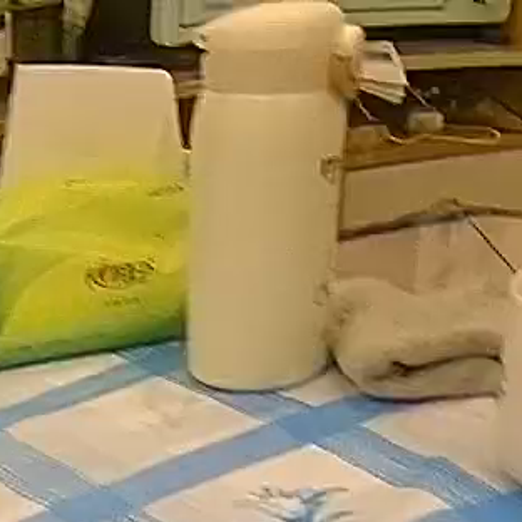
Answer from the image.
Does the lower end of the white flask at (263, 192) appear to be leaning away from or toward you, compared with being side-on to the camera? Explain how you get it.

Ends: lower (255, 389); upper (280, 0)
Axis, upper to lower (right, down, forward): (-0.01, 0.96, 0.28)
Result: away

